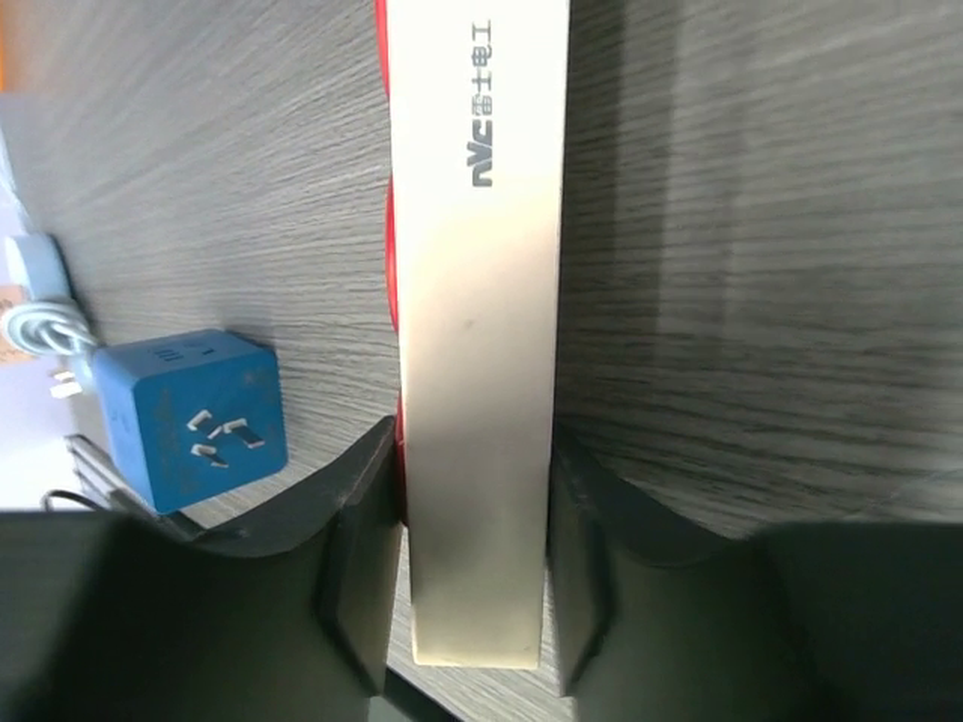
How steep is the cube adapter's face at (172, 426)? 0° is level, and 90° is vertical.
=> 89 degrees
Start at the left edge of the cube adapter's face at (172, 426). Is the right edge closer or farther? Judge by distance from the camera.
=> farther
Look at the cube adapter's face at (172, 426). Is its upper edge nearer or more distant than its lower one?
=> nearer
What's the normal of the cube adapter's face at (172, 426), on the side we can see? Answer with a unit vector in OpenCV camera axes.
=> [0.70, 0.21, -0.68]
